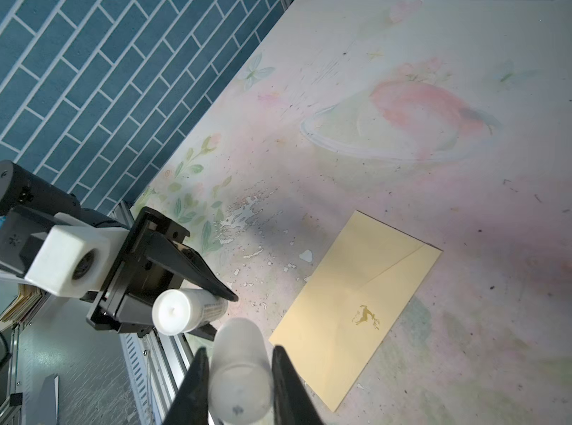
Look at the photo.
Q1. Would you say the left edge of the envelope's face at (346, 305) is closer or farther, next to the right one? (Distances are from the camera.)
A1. farther

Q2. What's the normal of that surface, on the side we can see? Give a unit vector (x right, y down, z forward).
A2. x=-0.36, y=-0.40, z=-0.84

